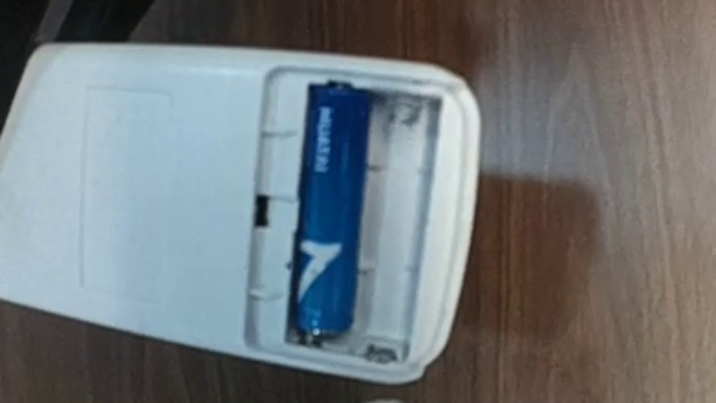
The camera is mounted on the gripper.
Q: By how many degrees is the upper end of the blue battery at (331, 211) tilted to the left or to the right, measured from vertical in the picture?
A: 4° to the right
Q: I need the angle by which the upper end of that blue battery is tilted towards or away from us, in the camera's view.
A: 10° towards us
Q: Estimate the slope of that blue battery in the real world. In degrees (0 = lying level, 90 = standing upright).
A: 8°
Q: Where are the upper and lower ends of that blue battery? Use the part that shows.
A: (341, 85) and (321, 338)
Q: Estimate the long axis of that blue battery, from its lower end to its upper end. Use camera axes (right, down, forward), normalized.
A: [0.08, -0.99, -0.15]
